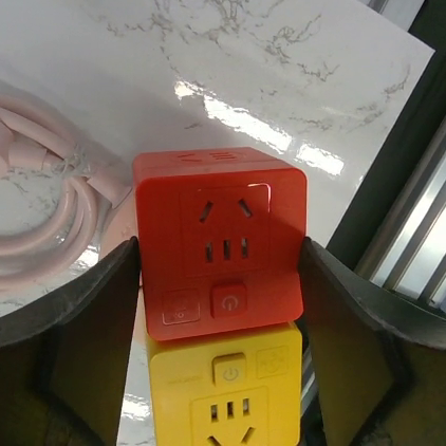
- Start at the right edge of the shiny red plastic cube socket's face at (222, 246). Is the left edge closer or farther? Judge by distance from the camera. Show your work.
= Normal (right, down, forward): x=0.20, y=0.25, z=-0.95
Result: Closer
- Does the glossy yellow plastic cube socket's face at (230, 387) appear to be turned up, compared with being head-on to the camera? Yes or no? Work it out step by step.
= Normal (right, down, forward): x=0.24, y=0.29, z=-0.93
Result: No
